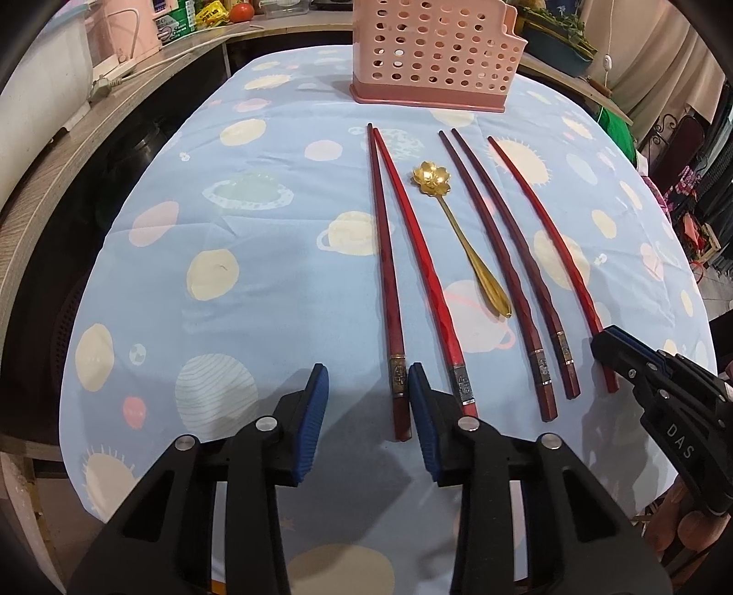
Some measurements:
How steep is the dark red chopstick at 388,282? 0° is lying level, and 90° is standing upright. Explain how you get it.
Ends: lower 403,441; upper 369,123
Axis, upper to lower (right, down, forward): [0.06, 0.90, -0.43]
Up: [0.04, -0.43, -0.90]
Result: 0 degrees
